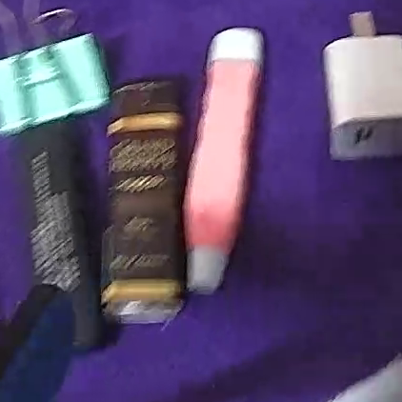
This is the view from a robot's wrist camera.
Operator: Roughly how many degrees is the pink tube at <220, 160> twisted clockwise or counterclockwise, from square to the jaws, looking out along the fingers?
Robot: 9 degrees CW.
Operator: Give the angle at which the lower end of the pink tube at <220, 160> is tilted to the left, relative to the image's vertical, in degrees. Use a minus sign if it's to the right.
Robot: 9
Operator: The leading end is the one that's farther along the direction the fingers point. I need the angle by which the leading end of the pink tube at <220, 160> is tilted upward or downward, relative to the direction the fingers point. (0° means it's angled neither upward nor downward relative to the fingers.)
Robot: 51 degrees up.
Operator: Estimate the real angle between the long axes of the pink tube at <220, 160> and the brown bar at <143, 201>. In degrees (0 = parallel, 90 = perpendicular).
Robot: 11 degrees.
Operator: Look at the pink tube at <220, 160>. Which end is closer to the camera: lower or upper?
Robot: Lower.
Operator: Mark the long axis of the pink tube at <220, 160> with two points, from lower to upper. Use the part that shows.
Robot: <200, 294> and <242, 28>
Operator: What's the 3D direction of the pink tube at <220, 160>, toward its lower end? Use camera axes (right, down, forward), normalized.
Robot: [-0.16, 0.94, -0.29]
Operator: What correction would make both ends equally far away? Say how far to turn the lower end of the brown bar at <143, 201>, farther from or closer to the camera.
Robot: Turn it 21 degrees farther from the camera.
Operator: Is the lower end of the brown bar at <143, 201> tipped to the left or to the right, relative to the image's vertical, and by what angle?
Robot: 1 degree left.
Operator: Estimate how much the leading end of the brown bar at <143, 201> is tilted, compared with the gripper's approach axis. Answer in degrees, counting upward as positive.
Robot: 48
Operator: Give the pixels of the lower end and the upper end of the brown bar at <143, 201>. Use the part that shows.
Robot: <143, 323> and <146, 79>
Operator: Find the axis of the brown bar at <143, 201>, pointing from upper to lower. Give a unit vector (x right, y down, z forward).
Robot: [0.02, 0.94, -0.35]
